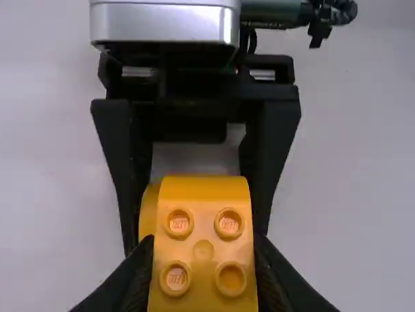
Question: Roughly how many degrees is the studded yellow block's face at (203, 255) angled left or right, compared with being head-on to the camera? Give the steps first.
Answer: Normal (right, down, forward): [-0.01, -0.39, -0.92]
Result: Left by 1°

